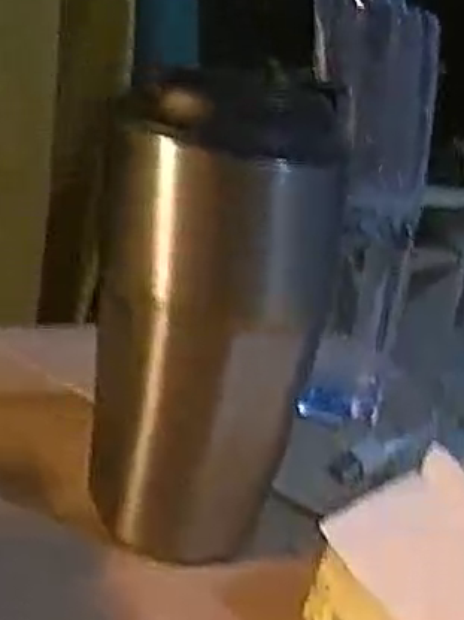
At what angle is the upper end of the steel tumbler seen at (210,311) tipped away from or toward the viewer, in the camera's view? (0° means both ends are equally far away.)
Toward by 25 deg.
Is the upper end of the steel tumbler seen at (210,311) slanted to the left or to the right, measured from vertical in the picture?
Right.
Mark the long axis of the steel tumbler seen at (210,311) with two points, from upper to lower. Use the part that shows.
(238,59) and (154,559)
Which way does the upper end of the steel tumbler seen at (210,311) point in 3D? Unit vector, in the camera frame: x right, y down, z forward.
[0.20, -0.90, -0.39]
